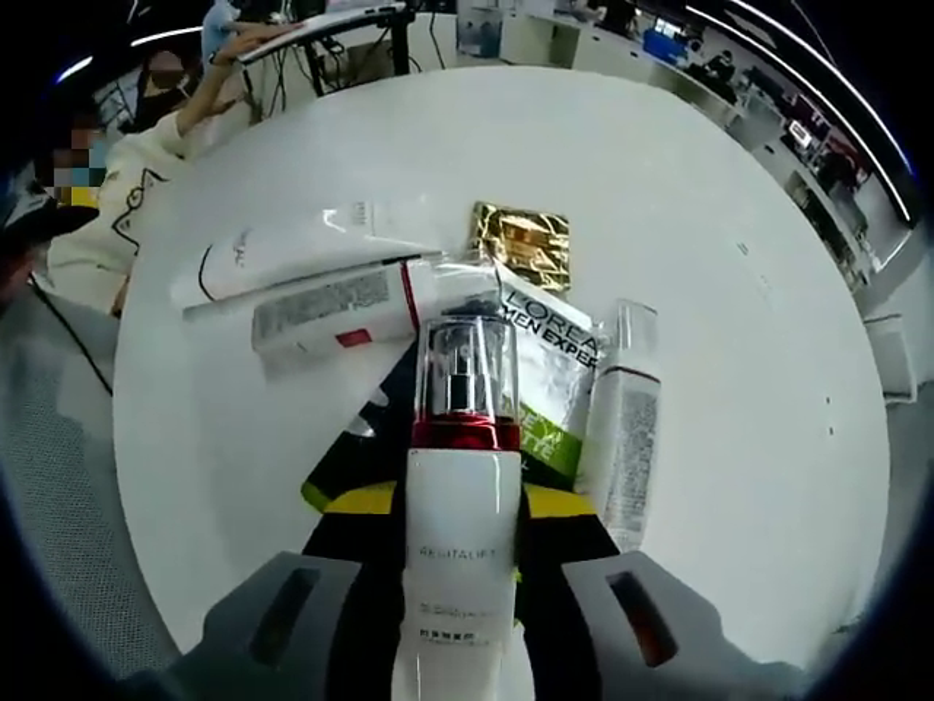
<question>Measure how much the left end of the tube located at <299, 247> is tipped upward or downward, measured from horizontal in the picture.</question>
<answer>downward by 15 deg</answer>
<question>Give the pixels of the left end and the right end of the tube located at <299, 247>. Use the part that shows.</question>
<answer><171, 291> and <434, 222></answer>
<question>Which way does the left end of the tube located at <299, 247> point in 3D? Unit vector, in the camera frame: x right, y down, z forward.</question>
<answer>[-0.94, 0.21, -0.26]</answer>
